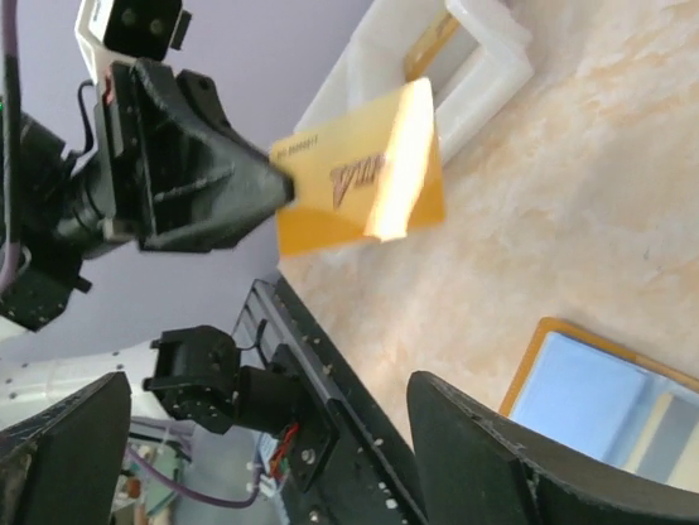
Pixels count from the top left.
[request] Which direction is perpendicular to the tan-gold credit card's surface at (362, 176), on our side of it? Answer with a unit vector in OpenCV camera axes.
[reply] (-0.62, -0.09, -0.78)
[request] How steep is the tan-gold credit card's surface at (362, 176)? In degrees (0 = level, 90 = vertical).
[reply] 28°
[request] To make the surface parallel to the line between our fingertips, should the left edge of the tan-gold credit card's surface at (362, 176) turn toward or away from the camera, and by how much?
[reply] turn it toward the camera by 46°
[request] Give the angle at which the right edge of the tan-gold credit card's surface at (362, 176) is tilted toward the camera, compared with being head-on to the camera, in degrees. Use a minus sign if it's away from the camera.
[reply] 38
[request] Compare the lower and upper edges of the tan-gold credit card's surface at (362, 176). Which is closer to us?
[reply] lower
